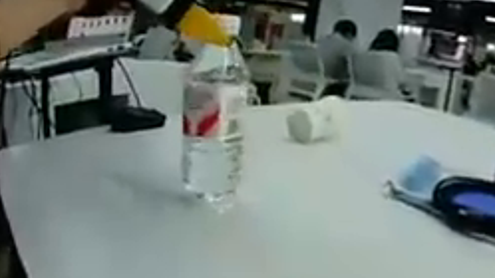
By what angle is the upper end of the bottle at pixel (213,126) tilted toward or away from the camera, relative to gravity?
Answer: 1 degree away
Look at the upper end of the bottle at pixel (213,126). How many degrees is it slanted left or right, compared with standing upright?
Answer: 1 degree right
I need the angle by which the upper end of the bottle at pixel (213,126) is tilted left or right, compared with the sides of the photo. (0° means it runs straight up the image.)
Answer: 4 degrees right
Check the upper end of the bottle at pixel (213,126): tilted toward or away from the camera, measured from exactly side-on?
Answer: toward
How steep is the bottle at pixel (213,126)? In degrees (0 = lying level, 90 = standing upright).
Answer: 89 degrees
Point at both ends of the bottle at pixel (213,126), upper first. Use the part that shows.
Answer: (220,44) and (210,209)
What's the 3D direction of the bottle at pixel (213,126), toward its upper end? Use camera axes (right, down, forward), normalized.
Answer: (0.06, -0.97, -0.22)
